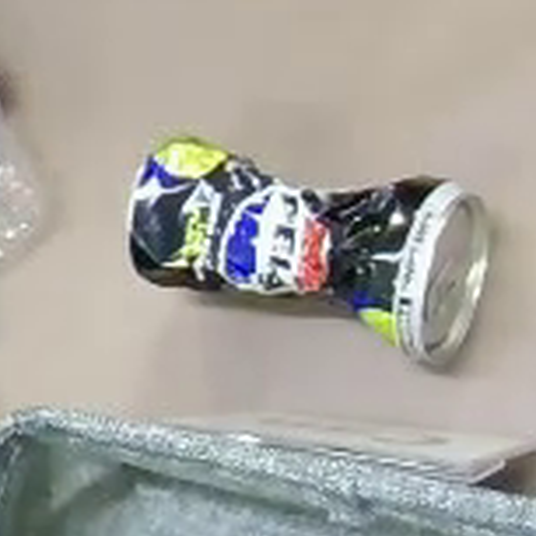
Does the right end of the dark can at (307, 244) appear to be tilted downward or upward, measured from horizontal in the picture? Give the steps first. Ends: right (484, 279); left (128, 211)
Result: downward
